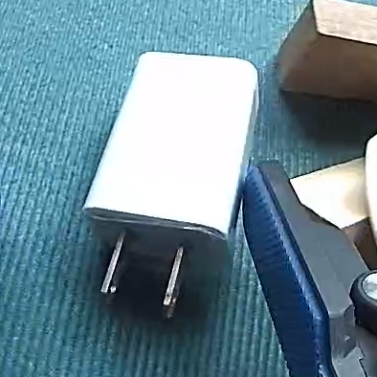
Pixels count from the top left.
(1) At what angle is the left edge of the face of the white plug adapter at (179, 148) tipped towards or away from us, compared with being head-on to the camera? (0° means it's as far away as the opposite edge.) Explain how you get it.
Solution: Normal (right, down, forward): x=0.08, y=-0.51, z=-0.86
Result: towards by 4 degrees
